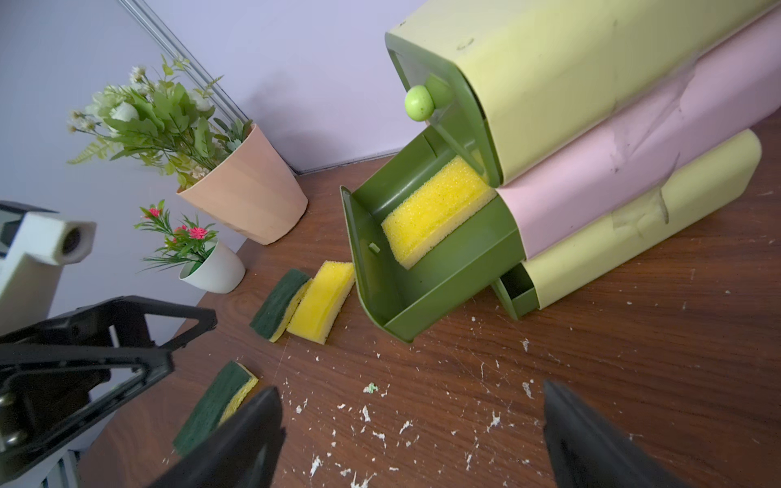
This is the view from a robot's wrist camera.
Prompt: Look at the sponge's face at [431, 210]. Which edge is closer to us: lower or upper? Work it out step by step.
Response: Normal (right, down, forward): [-0.52, -0.55, -0.66]
Result: lower

